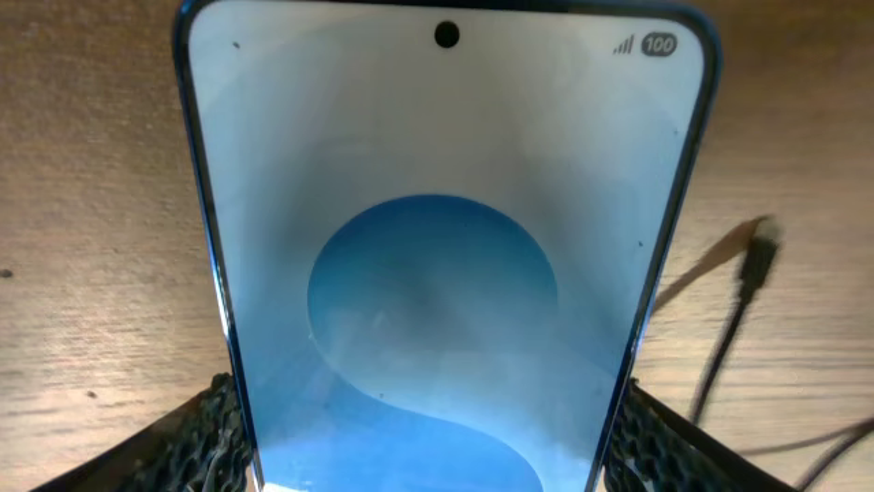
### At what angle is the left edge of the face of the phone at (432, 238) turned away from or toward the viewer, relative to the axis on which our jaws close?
Away by 1°.

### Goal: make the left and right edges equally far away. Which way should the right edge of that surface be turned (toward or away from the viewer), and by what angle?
Turn it away from the viewer by 2°.

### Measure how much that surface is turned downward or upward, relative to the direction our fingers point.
Up by 3°.

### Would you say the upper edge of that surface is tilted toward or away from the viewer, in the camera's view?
Toward.

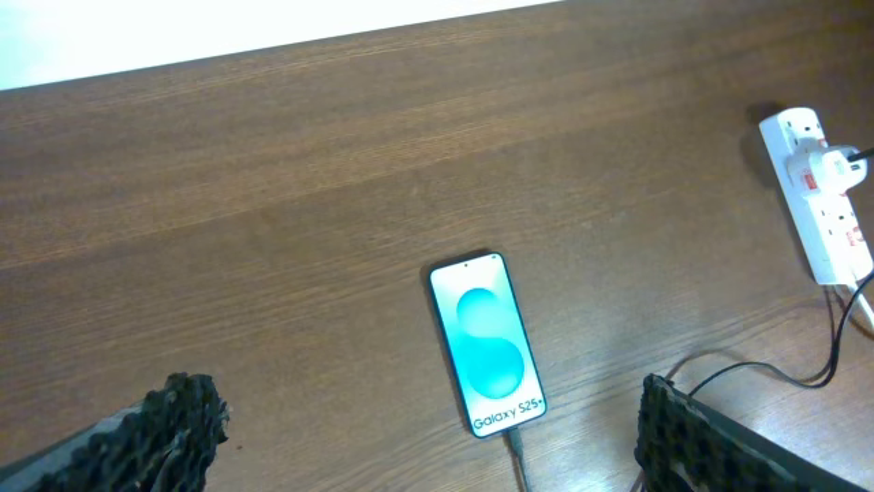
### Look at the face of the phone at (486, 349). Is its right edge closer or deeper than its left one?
Deeper.

